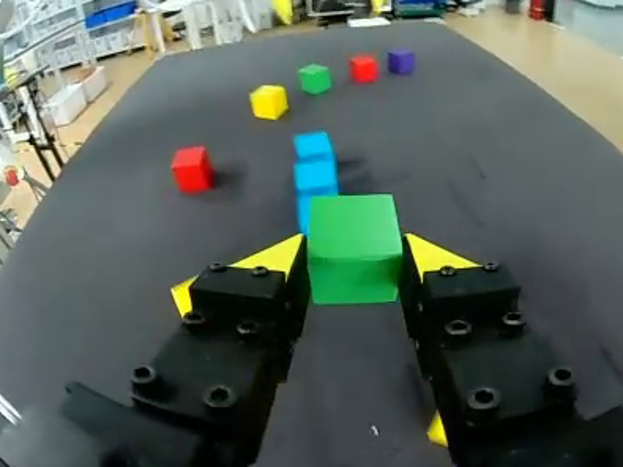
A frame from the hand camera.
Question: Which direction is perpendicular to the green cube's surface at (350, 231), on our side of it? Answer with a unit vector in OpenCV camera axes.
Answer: (-0.11, -0.64, -0.76)

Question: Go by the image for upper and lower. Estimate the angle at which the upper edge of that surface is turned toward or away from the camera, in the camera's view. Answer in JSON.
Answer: {"direction": "away", "degrees": 40}

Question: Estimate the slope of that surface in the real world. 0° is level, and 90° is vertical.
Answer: 2°

